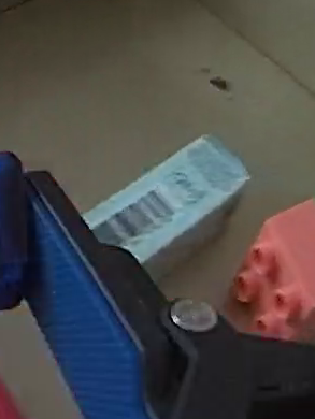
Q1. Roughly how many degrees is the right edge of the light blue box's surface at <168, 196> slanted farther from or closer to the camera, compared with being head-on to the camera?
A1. 15° farther from the camera

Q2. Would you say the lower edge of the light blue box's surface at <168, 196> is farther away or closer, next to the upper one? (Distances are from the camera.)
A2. closer

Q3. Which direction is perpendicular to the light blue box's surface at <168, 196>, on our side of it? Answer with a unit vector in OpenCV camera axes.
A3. (0.20, -0.56, -0.81)

